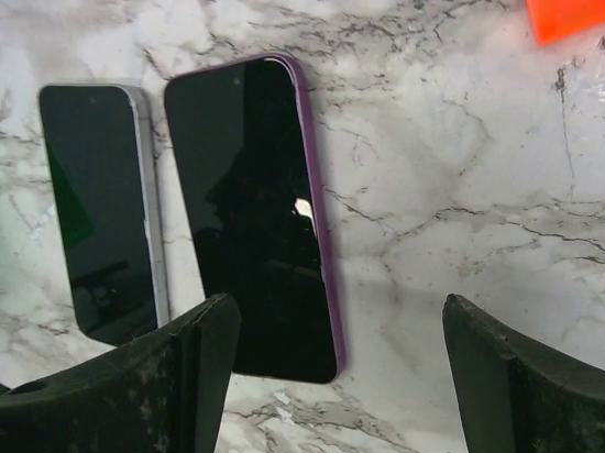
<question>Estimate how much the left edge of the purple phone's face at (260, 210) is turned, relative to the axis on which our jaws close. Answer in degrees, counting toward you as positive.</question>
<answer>-22</answer>
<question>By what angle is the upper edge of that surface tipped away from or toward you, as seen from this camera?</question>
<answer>12° toward.</answer>
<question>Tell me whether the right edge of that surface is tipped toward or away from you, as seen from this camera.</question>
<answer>Toward.</answer>
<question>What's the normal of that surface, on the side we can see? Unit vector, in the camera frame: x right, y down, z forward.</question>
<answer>x=-0.48, y=0.21, z=-0.85</answer>
